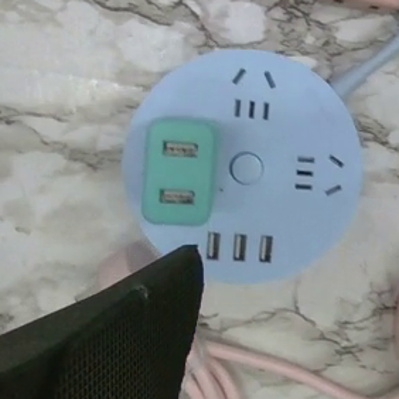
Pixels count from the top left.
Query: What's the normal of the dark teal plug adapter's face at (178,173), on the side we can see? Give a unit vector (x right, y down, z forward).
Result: [-0.01, 0.13, -0.99]
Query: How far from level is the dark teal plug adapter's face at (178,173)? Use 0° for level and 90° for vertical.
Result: 2 deg.
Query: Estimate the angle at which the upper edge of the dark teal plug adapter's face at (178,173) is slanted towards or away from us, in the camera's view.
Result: Towards us by 5 deg.
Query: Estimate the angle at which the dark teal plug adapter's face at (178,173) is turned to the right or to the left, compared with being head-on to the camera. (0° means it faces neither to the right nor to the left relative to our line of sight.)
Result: To the left by 2 deg.
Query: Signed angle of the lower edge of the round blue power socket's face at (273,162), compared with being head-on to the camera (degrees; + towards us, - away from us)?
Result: -4
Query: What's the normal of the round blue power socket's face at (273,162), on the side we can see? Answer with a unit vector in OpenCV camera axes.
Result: [-0.04, 0.13, -0.99]
